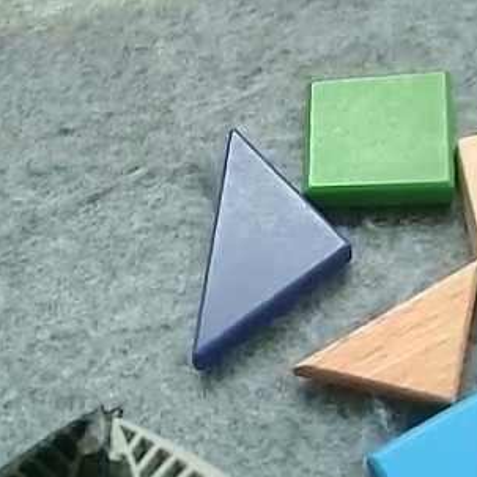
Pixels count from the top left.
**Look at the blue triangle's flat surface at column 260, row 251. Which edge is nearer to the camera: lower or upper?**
the lower edge

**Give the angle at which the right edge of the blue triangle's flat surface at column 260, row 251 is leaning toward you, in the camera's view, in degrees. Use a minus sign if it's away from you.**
7

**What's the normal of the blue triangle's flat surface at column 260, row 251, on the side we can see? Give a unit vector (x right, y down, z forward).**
(-0.14, -0.47, -0.87)

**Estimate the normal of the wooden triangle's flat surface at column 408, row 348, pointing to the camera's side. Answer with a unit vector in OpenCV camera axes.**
(-0.14, -0.47, -0.87)

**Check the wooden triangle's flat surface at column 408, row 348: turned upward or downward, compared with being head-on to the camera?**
upward

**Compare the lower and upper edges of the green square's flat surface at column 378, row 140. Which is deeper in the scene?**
the upper edge

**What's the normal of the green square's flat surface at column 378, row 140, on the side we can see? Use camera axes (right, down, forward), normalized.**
(-0.15, -0.47, -0.87)

